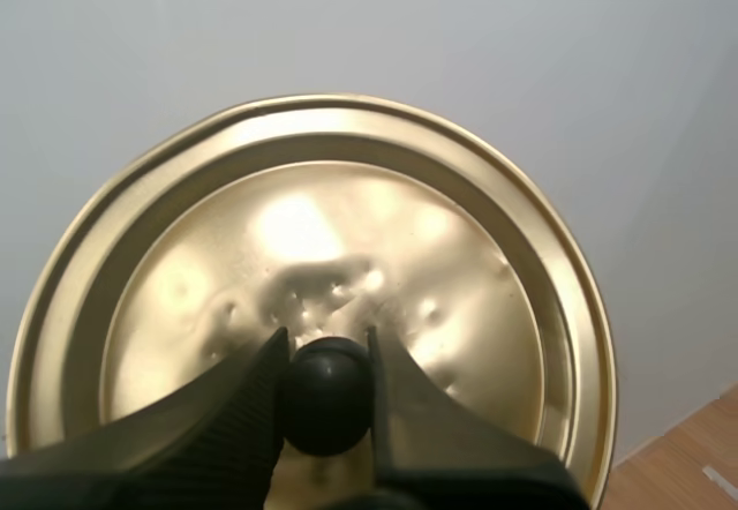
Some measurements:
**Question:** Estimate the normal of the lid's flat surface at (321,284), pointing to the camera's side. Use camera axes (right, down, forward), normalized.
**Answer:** x=0.03, y=-0.05, z=-1.00

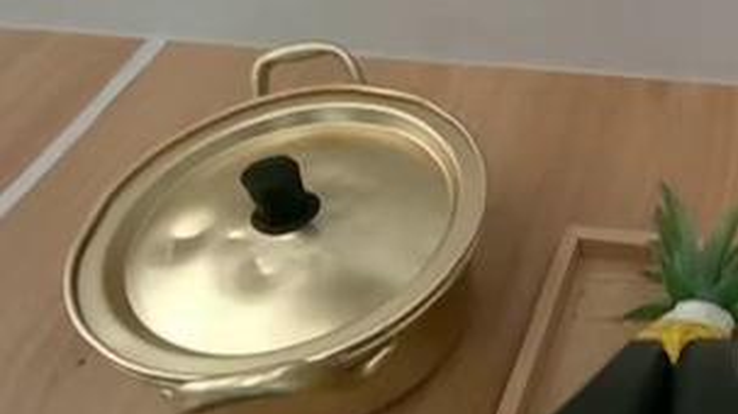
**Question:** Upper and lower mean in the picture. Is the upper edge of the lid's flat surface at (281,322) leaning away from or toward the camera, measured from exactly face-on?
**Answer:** Away

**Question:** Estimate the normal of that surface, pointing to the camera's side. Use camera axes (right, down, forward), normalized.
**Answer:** x=-0.28, y=-0.68, z=-0.68

